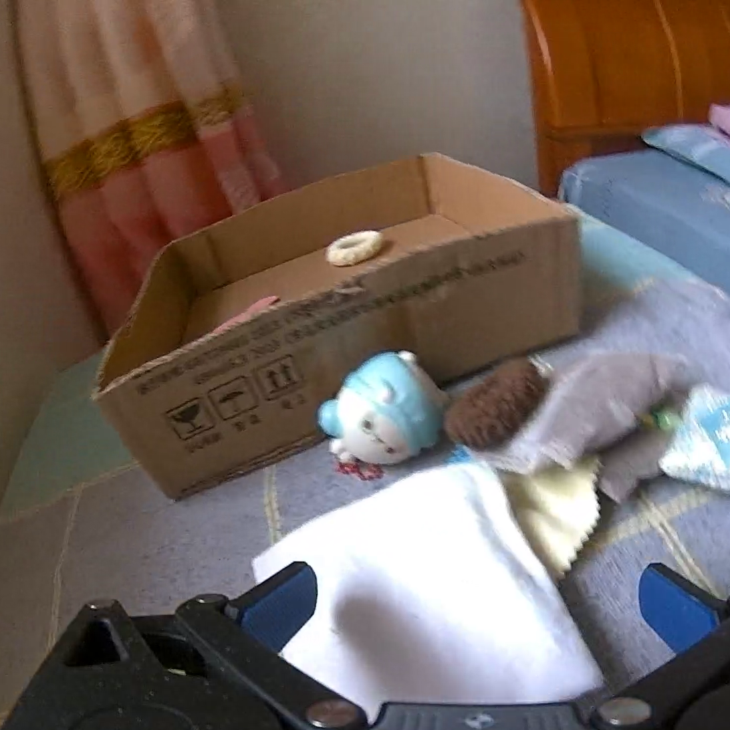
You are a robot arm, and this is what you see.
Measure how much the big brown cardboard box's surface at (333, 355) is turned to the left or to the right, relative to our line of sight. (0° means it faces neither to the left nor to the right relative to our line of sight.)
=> 13° to the right
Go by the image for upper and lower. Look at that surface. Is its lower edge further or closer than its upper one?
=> further
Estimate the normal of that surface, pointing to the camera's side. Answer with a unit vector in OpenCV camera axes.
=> (0.24, 0.49, -0.83)
